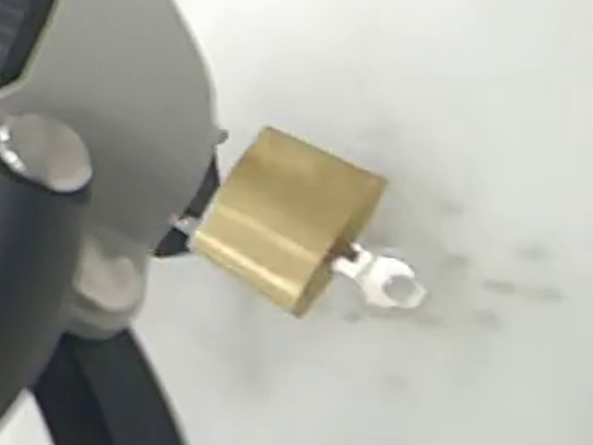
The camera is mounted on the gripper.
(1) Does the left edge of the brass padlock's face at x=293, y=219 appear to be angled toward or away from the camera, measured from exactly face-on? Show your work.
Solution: Normal (right, down, forward): (-0.59, -0.13, -0.79)
Result: away
